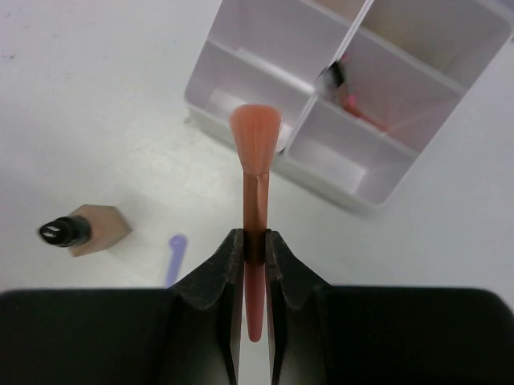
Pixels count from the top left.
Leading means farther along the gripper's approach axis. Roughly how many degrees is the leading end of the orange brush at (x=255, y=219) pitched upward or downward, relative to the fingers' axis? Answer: 54 degrees upward
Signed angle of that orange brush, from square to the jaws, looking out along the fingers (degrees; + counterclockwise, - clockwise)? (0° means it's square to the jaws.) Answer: -1
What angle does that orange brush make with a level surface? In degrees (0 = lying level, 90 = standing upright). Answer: 17 degrees
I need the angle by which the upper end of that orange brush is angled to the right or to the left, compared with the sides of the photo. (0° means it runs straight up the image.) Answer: 0 degrees
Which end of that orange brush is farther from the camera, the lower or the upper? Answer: the lower end
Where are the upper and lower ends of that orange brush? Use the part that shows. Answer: (x=256, y=104) and (x=254, y=341)
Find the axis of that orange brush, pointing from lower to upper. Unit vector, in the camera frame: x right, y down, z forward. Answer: [0.01, -0.97, -0.23]
